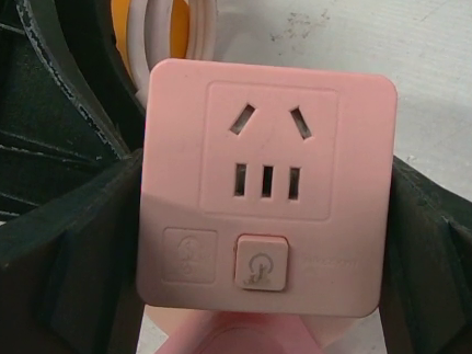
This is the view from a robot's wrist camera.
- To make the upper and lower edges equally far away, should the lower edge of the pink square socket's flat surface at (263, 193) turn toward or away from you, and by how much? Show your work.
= Normal (right, down, forward): [-0.04, 0.12, -0.99]
Result: turn it 9° toward me
